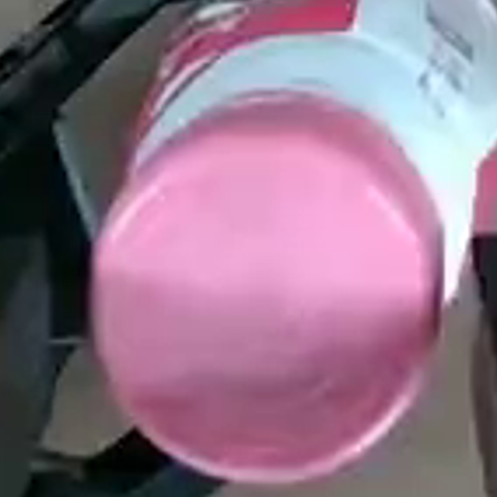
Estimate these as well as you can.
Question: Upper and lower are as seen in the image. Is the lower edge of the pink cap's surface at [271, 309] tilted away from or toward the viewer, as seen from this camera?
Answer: Away from the viewer

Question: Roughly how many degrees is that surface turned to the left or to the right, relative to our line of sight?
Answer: 5° to the left

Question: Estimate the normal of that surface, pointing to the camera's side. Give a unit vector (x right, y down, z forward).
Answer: (-0.10, 0.21, -0.97)

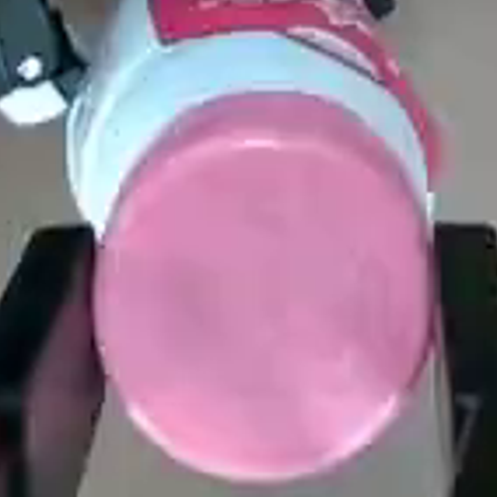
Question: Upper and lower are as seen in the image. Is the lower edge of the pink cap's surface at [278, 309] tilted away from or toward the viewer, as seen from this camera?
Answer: Away from the viewer

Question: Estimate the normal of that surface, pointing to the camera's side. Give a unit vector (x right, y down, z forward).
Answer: (0.00, 0.20, -0.98)

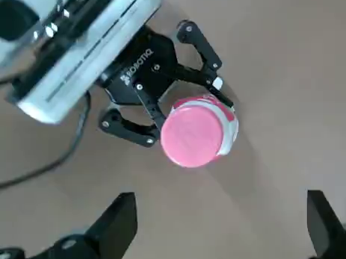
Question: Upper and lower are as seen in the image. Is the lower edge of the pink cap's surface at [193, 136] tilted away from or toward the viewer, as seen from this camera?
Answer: Away from the viewer

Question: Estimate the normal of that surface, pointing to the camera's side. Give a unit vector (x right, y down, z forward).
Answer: (-0.19, 0.12, -0.97)

